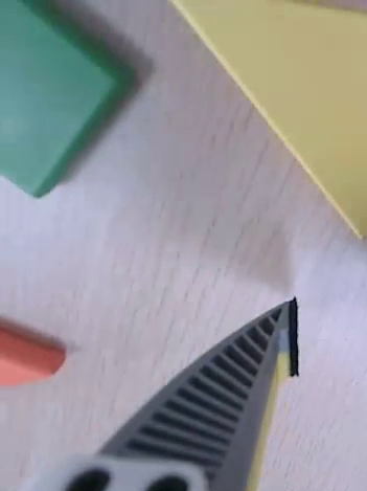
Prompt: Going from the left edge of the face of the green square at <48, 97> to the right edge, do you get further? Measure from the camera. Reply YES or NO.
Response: NO

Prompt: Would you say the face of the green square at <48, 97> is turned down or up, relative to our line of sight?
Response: down

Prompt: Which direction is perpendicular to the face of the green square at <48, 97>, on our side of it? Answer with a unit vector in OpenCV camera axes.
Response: [-0.24, 0.42, -0.87]

